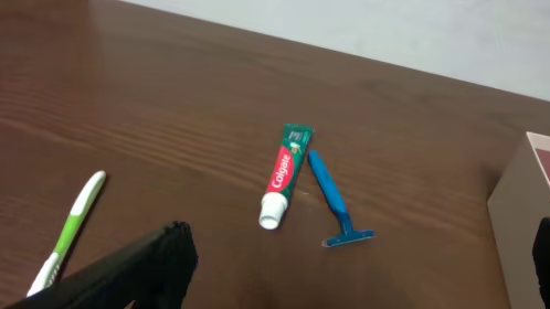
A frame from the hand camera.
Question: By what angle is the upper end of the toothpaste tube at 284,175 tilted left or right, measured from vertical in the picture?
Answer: Right by 18 degrees

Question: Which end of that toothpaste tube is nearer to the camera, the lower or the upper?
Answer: Lower

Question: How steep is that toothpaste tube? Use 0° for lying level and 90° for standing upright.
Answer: 2 degrees

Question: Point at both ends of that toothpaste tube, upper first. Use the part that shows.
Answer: 300,124 and 267,229

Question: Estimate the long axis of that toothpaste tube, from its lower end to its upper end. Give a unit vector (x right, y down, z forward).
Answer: x=0.22, y=-0.59, z=0.78

